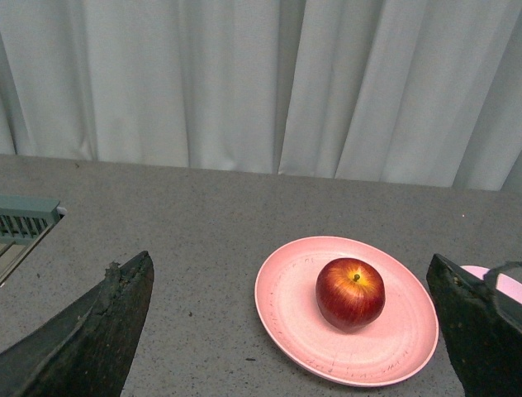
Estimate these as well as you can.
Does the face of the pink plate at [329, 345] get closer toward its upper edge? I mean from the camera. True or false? False
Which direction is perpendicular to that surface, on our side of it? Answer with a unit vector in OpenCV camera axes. [0.05, -0.80, -0.59]
